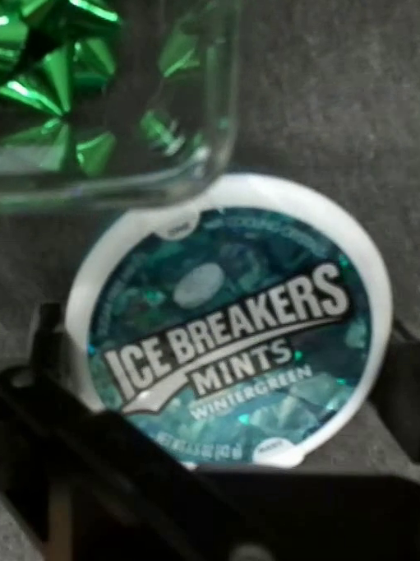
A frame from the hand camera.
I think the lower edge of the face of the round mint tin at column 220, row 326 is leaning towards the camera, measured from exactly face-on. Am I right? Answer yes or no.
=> no
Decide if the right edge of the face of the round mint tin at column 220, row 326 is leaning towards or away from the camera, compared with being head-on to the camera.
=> away from the camera
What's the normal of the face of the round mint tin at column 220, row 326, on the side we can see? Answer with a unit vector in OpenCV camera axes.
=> x=0.17, y=0.35, z=-0.92
